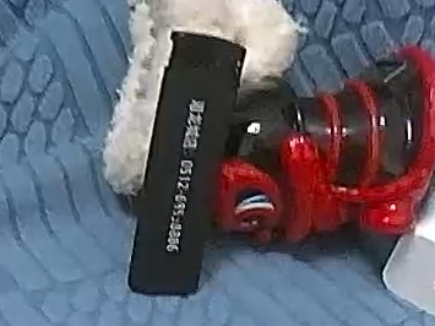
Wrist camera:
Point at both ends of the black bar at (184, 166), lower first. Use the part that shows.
(160, 298) and (211, 36)
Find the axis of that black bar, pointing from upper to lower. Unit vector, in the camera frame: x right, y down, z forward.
(-0.19, 0.96, 0.18)
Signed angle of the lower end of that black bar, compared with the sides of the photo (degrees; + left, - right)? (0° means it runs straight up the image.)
11
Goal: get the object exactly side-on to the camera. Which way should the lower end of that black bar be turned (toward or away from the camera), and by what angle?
turn it toward the camera by 11 degrees
